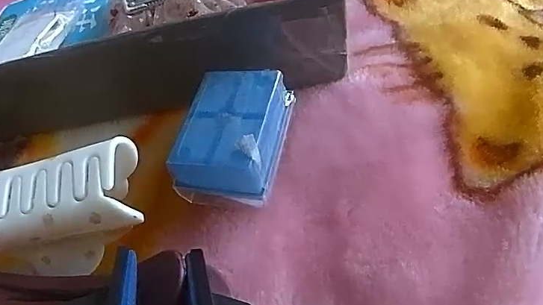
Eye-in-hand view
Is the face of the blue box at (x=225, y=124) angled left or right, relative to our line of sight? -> left
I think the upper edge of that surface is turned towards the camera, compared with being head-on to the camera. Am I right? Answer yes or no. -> no
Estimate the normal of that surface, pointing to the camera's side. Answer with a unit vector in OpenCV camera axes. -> x=-0.18, y=-0.59, z=-0.79
